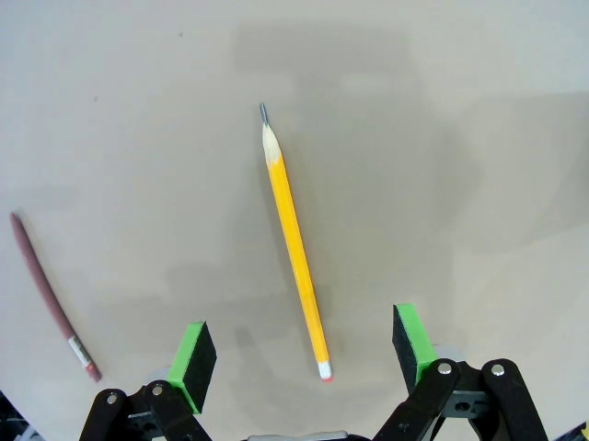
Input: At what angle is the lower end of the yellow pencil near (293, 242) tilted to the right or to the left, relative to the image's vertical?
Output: 14 degrees right
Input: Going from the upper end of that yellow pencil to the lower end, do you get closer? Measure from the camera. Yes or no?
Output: no
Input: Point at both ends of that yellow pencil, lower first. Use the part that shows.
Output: (327, 381) and (260, 103)
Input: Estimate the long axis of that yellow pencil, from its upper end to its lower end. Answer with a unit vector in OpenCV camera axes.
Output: x=0.22, y=0.93, z=0.30
